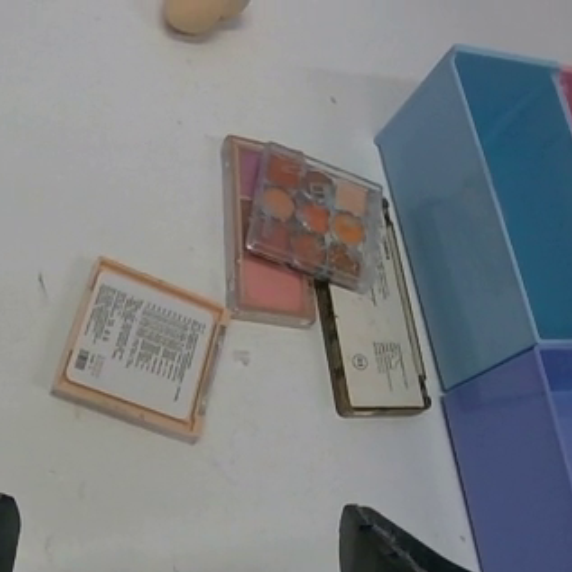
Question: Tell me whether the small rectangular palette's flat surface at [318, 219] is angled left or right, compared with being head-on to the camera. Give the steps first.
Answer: Normal (right, down, forward): [0.42, -0.45, -0.79]
Result: Right

